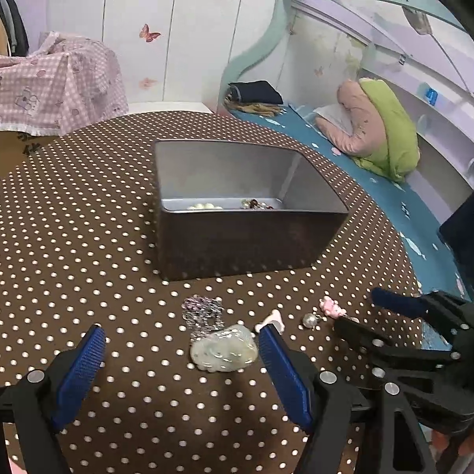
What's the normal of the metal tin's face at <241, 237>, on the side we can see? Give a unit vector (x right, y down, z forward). [0.27, 0.74, -0.61]
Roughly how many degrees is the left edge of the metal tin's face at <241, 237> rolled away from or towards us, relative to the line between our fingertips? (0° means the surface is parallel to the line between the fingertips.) 8 degrees towards
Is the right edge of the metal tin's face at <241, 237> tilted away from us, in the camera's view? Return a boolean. true
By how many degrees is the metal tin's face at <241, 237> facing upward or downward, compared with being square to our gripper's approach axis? 39 degrees down
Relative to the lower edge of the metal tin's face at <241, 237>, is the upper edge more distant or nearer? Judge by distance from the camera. nearer
